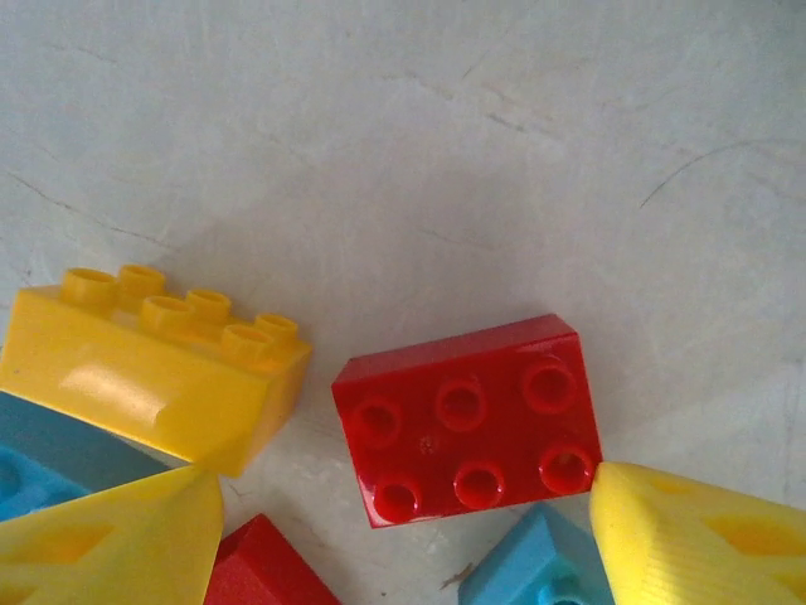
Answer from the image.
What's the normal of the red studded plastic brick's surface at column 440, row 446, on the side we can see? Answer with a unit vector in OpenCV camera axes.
(-0.08, 0.10, -0.99)
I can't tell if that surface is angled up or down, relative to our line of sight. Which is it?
down
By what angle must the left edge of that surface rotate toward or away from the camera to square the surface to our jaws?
turn it 5° toward the camera
